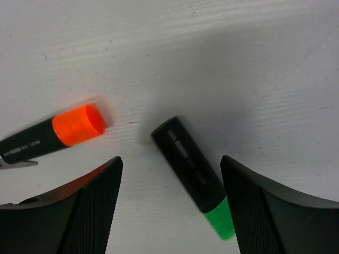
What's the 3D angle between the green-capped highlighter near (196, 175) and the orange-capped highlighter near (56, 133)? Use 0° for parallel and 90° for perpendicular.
81 degrees
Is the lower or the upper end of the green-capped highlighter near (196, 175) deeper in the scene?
the lower end
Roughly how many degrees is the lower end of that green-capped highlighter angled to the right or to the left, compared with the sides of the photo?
32 degrees to the right
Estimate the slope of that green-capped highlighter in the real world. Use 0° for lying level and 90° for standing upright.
5 degrees
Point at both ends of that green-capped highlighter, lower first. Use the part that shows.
(233, 235) and (163, 123)
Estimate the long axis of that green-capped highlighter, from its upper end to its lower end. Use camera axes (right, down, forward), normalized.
[0.52, 0.84, 0.14]
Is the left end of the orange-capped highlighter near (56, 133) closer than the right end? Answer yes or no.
no
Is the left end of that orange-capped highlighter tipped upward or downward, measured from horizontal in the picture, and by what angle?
23 degrees downward
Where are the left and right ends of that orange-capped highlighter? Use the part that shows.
(1, 157) and (101, 114)
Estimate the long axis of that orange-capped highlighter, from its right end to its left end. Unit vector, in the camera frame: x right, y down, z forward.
[-0.89, 0.31, 0.33]
